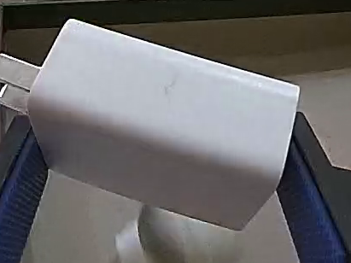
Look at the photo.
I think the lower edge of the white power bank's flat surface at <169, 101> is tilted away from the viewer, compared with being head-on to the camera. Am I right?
no

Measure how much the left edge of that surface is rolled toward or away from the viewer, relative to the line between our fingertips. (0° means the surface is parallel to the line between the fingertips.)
toward the viewer by 2°

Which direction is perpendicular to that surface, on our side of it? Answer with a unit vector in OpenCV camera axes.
(0.09, -0.39, -0.92)

